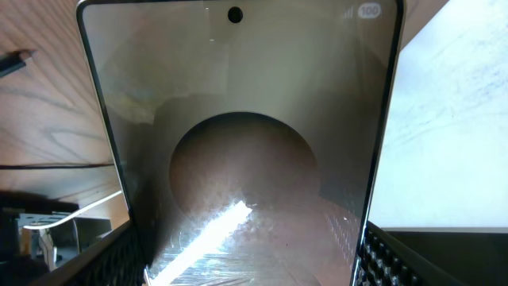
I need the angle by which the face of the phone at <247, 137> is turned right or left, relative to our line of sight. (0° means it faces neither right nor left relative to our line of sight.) Left by 3°.
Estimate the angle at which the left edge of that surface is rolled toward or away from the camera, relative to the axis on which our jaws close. Away from the camera by 1°.
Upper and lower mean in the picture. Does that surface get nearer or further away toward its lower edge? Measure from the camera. Further away.
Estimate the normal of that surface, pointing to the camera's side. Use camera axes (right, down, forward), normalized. [-0.03, 0.35, -0.94]
